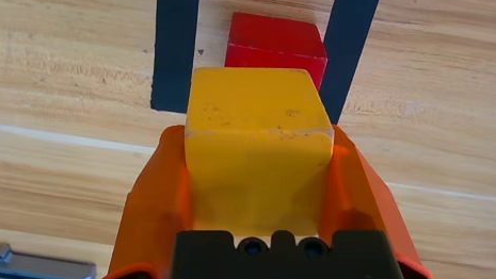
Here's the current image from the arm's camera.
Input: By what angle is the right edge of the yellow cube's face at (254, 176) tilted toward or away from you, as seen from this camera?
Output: away by 4°
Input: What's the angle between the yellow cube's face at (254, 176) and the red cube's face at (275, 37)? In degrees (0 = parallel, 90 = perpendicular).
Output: 88°
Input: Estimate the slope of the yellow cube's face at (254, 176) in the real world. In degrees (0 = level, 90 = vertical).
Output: 4°
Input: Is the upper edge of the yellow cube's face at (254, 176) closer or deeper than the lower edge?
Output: closer
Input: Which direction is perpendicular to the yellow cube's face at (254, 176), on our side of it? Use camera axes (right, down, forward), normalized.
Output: (0.04, 0.57, -0.82)
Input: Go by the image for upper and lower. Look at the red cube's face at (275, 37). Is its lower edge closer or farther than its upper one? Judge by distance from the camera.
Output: closer
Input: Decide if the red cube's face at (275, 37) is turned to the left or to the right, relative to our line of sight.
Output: right
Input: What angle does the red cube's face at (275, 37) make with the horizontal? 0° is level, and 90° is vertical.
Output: 90°
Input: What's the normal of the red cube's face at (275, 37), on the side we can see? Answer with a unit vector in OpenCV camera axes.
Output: (0.14, -0.80, -0.58)
